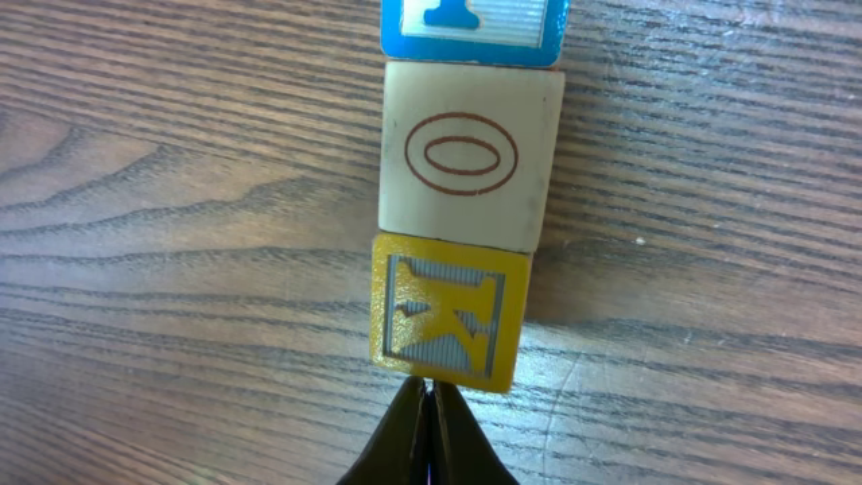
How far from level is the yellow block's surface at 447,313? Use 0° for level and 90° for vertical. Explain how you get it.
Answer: Normal (right, down, forward): [-0.22, 0.29, -0.93]
Up: [-0.25, 0.29, -0.92]
Result: 2°
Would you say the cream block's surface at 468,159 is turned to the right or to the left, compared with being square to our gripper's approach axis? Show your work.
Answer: Normal (right, down, forward): [-0.21, 0.34, -0.92]
Fingers: [0.00, -0.42, 0.91]
Result: left
